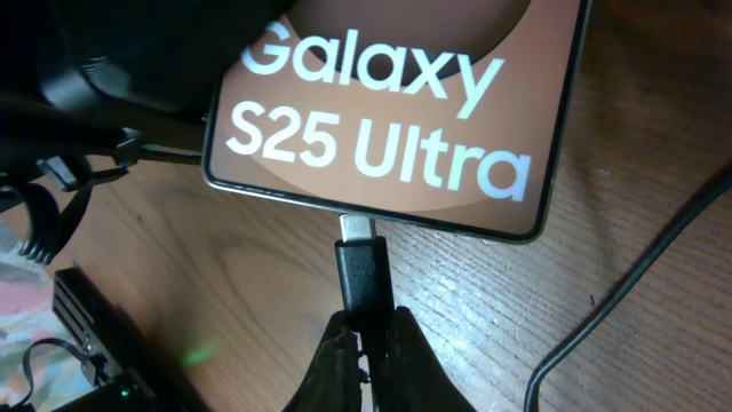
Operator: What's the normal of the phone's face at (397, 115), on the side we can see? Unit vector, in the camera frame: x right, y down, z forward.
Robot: (-0.13, 0.04, -0.99)
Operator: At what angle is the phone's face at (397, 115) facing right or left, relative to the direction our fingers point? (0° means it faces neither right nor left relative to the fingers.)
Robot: Left by 9 deg.
